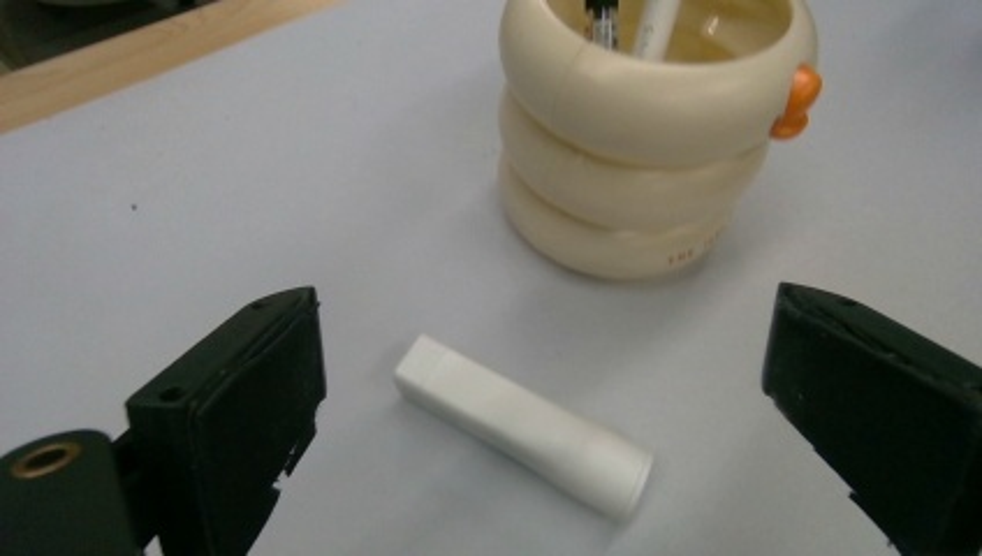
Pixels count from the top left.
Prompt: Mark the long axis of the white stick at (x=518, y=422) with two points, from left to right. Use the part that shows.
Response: (x=403, y=354) and (x=643, y=495)

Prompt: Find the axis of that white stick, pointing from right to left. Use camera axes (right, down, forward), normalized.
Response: [-0.86, -0.44, 0.26]

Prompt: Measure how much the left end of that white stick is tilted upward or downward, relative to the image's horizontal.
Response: 30 deg up

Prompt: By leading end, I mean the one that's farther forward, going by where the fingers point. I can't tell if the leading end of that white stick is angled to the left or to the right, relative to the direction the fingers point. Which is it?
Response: Left

